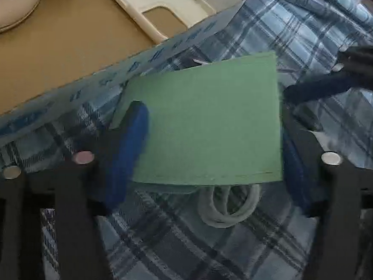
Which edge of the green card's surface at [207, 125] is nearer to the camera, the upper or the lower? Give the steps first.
Normal (right, down, forward): x=-0.45, y=-0.42, z=-0.79
Result: the lower edge

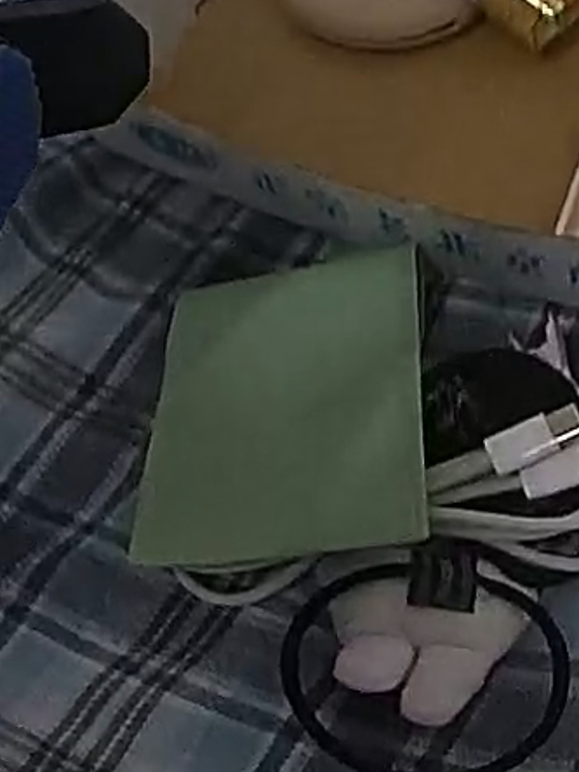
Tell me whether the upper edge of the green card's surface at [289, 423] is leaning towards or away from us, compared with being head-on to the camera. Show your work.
Normal (right, down, forward): x=-0.36, y=-0.61, z=-0.71
Result: away from us

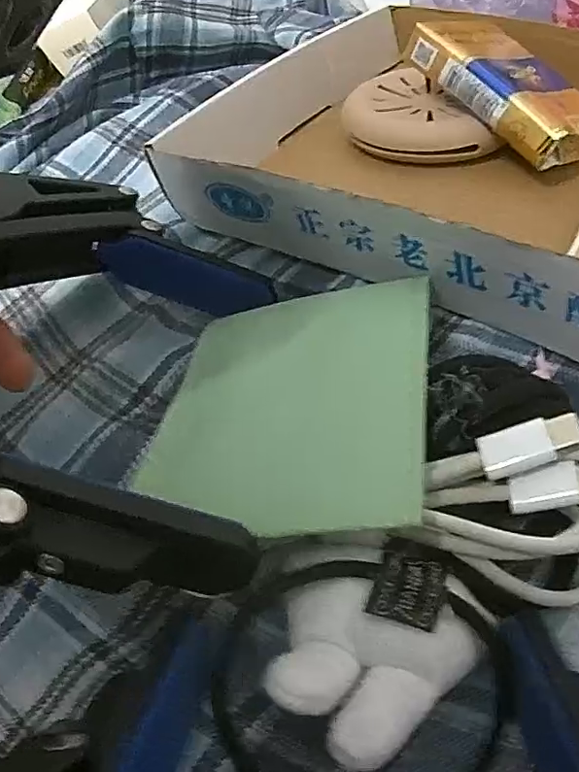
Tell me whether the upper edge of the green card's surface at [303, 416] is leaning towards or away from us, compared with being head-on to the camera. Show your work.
Normal (right, down, forward): x=-0.32, y=-0.76, z=-0.57
Result: away from us

